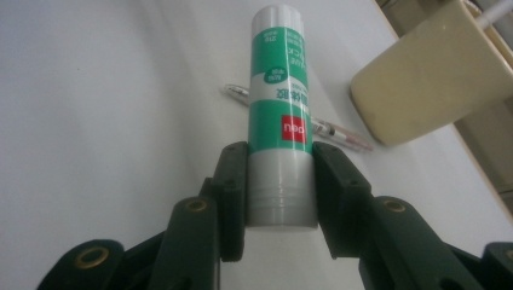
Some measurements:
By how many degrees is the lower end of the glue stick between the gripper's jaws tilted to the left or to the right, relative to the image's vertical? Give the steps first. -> Ends: lower [281, 228]; upper [277, 5]
Result: Right by 1°
